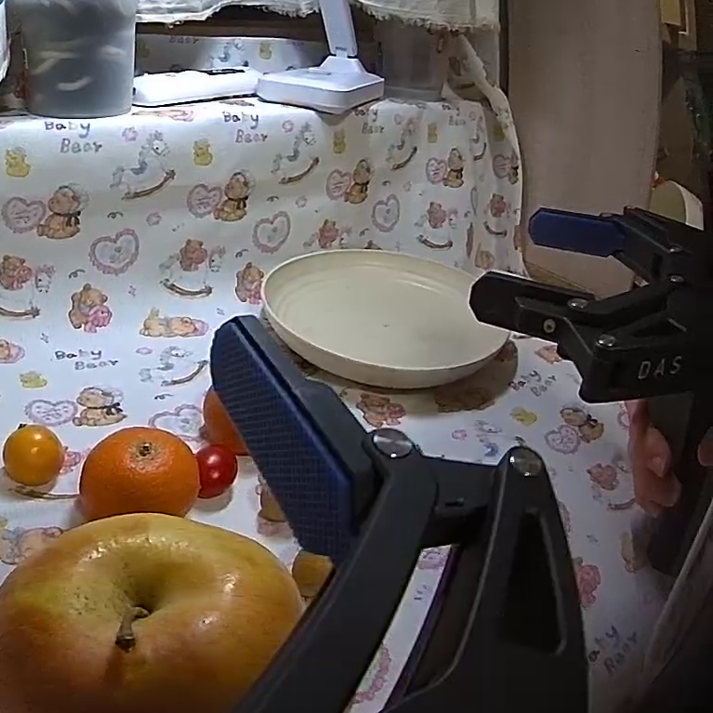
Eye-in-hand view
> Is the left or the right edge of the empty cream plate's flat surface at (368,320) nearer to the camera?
left
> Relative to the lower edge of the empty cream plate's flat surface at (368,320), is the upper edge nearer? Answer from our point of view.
no
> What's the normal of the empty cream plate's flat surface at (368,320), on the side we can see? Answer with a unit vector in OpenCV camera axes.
(0.21, -0.83, -0.52)
